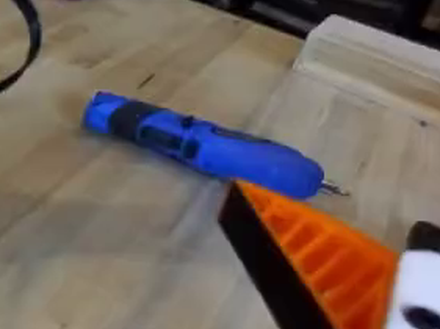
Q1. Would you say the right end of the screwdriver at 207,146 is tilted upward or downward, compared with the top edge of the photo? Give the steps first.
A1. Ends: right 347,192; left 86,106
Result: Downward.

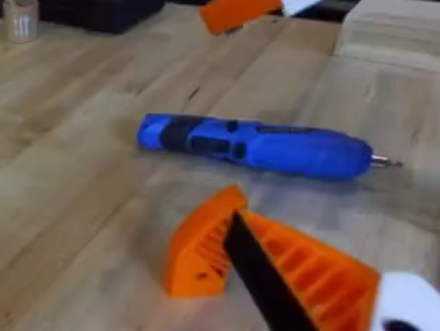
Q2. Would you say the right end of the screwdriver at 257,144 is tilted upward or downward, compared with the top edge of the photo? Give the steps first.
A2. Ends: right 401,168; left 139,125
Result: Downward.

